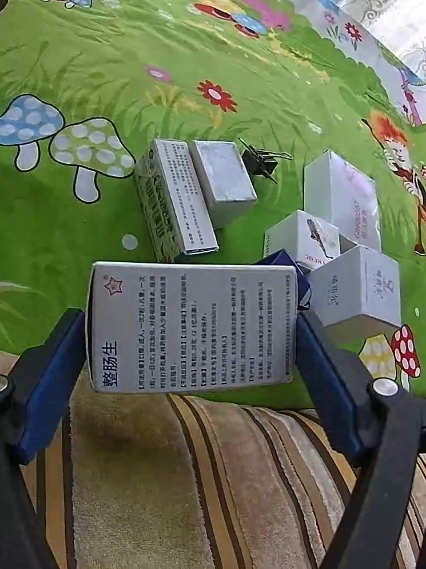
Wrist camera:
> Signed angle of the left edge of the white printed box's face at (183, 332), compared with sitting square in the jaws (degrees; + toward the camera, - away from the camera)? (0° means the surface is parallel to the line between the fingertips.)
12
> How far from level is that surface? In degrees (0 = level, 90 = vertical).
19°
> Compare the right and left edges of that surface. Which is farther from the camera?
Right
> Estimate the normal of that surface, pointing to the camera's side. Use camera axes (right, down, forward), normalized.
[0.29, -0.05, -0.96]
